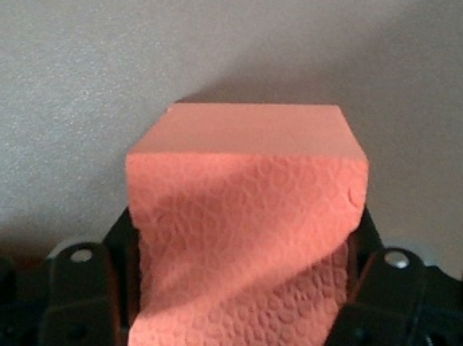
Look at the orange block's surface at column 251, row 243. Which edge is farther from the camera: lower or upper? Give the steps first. Normal (right, down, forward): [-0.05, 0.35, -0.94]
Result: lower
